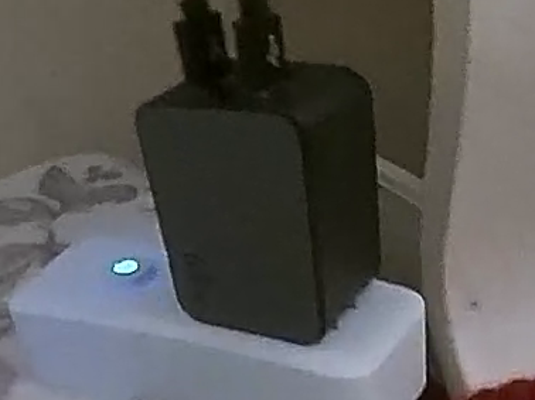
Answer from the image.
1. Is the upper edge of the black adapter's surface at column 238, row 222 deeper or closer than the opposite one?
Closer.
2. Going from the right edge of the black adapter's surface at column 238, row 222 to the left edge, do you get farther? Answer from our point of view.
Yes.
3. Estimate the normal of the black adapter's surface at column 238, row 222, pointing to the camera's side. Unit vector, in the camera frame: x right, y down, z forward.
x=-0.42, y=0.44, z=-0.79
